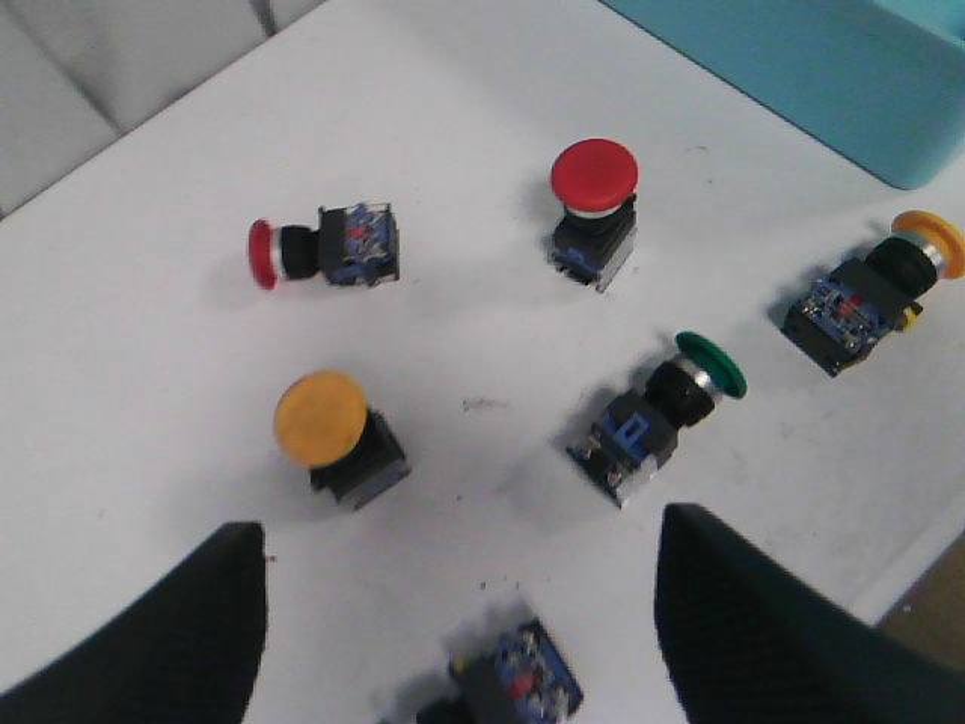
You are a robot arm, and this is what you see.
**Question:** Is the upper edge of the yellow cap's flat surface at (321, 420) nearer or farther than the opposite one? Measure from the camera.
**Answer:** farther

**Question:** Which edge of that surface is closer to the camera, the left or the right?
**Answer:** the right edge

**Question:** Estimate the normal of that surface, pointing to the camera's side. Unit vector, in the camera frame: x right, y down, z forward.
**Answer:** (-0.10, -0.32, -0.94)

